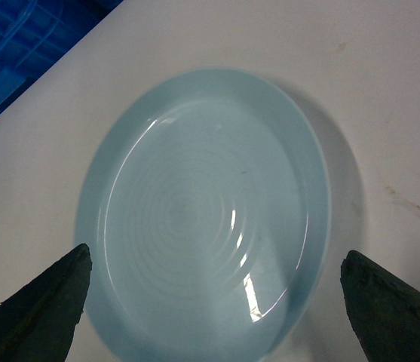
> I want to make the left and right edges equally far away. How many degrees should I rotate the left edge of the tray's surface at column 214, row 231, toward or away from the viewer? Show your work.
Normal (right, down, forward): x=-0.53, y=-0.25, z=-0.81
Result: Turn it toward the viewer by 31 degrees.
